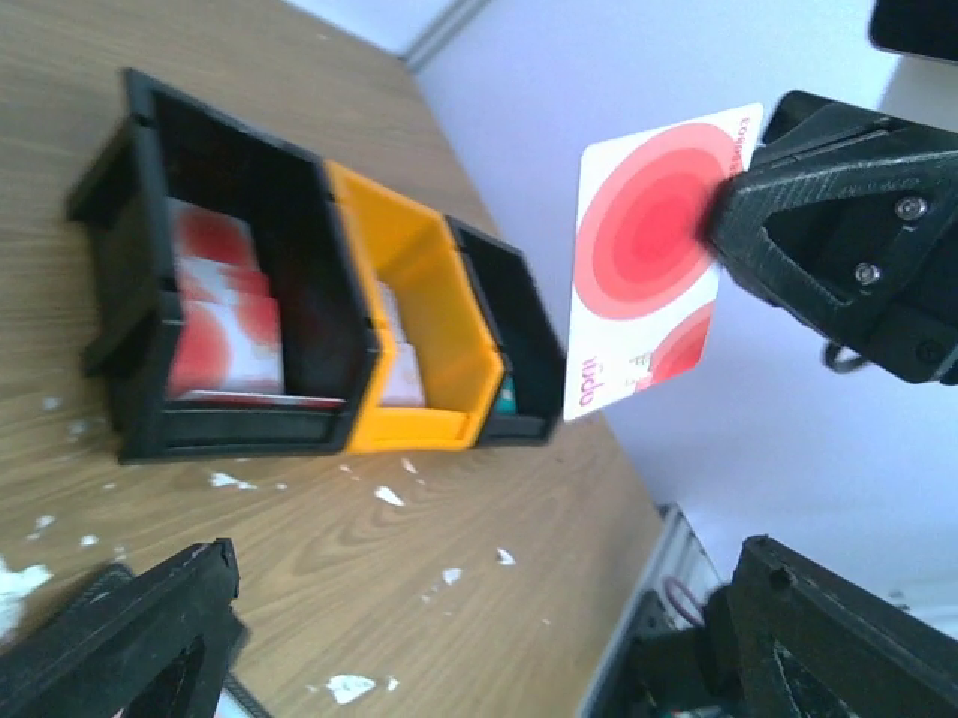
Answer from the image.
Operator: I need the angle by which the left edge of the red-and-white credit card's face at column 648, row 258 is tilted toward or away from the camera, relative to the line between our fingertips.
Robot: toward by 28 degrees
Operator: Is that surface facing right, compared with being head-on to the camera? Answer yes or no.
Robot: yes
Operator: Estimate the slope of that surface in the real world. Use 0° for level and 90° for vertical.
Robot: 63 degrees
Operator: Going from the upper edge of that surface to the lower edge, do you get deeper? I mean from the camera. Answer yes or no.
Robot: yes
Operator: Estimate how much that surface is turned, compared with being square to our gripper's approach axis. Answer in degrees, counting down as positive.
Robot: 12
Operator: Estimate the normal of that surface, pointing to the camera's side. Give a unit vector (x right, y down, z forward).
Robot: [0.48, 0.53, -0.71]
